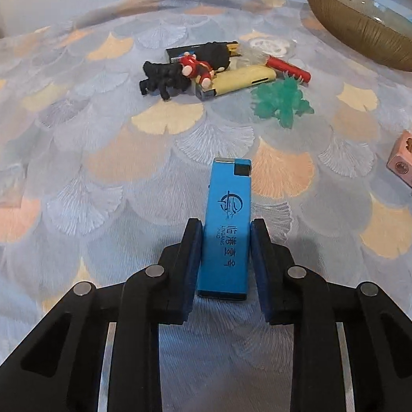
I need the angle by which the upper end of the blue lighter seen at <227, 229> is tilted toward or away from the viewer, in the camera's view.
22° away from the viewer
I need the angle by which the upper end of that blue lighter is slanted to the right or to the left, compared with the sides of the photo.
4° to the right
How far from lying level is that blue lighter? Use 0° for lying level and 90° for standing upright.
1°
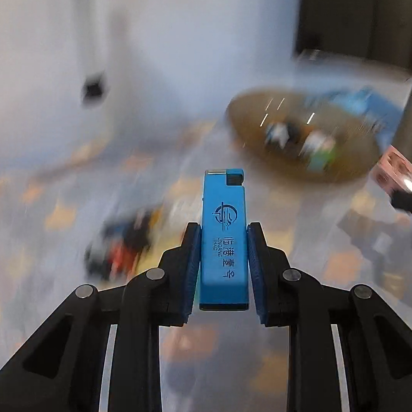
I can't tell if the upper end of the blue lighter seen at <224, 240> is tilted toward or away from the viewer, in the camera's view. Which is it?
away from the viewer
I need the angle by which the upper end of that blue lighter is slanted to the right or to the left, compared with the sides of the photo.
1° to the left
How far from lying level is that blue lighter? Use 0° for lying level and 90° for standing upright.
10°
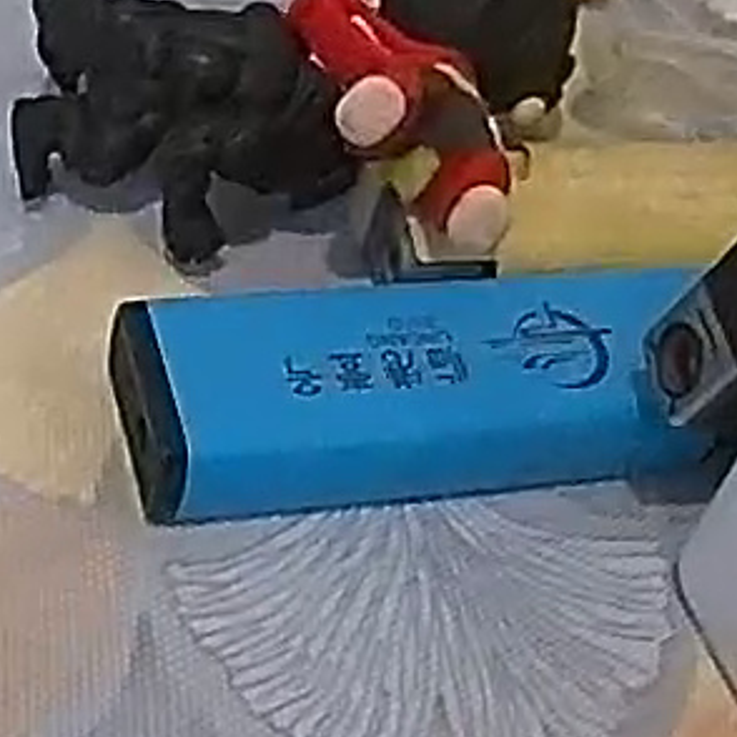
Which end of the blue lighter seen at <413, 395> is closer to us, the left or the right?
the left end
